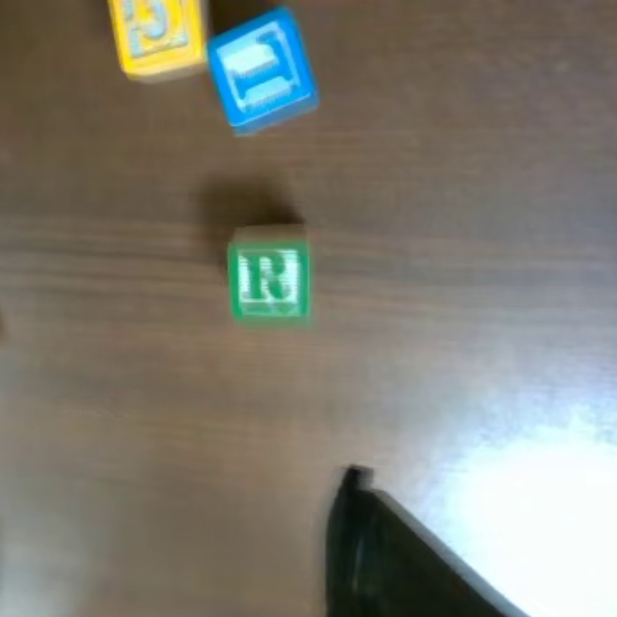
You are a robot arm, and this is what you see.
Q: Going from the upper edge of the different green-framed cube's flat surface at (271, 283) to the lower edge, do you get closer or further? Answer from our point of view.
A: Further
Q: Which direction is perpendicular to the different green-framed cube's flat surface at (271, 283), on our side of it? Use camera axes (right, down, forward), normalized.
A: [0.02, 0.33, -0.94]
